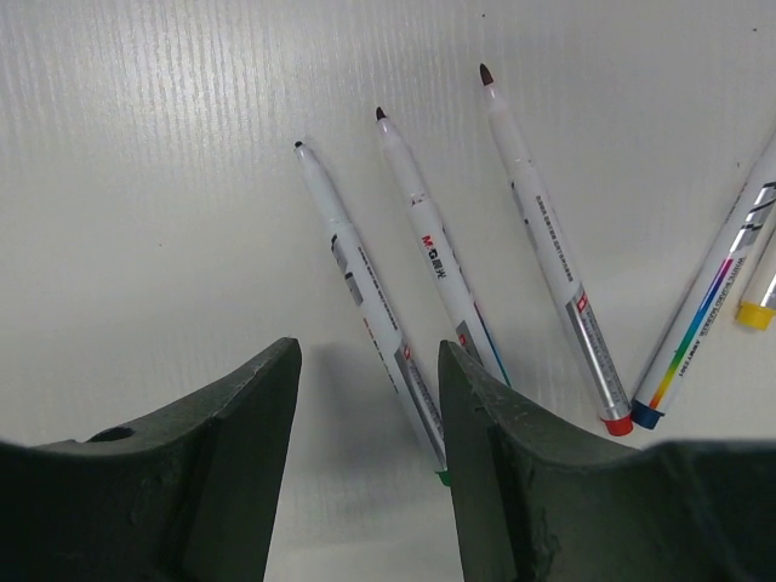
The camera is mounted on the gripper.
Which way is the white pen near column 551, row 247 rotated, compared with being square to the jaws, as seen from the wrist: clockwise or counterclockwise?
counterclockwise
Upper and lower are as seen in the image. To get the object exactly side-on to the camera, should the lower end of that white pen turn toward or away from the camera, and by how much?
turn it 10 degrees toward the camera
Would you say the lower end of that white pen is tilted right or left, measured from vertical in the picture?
right
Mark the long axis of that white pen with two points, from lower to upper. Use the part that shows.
column 622, row 434 and column 480, row 65
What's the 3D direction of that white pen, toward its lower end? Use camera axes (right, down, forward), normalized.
x=0.39, y=0.91, z=0.10
